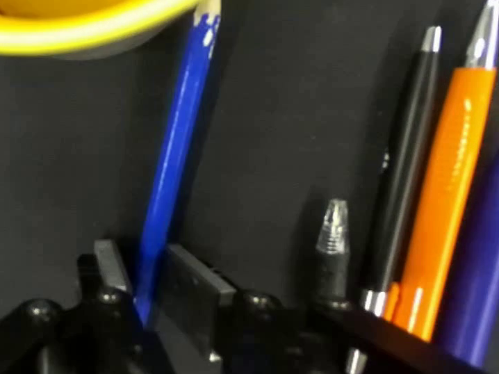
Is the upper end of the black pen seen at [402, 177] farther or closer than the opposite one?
closer
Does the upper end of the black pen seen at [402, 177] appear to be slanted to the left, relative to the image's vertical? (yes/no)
no
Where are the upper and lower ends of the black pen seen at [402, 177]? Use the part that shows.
[434, 26] and [373, 315]
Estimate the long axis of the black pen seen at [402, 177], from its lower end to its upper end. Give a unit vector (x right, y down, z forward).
[0.10, -0.98, -0.18]
